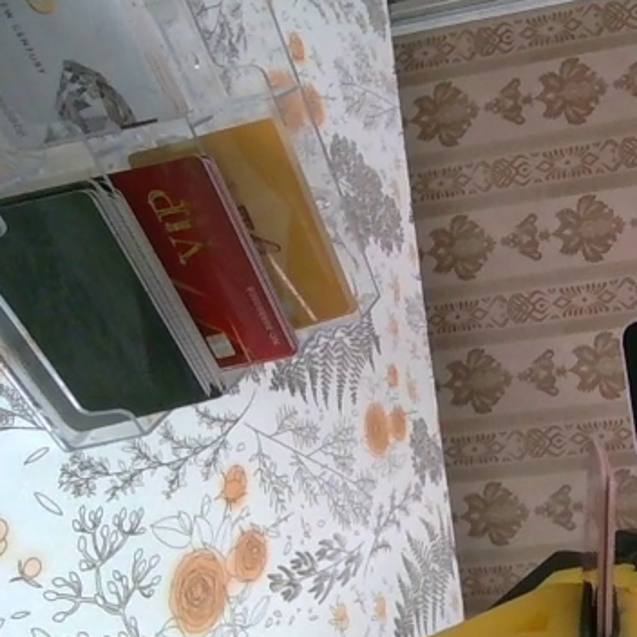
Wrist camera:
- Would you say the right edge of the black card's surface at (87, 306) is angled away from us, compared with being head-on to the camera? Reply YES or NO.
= NO
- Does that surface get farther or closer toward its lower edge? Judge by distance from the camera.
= Farther.
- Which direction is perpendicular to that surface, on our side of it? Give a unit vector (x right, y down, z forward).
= x=-0.11, y=0.44, z=-0.89
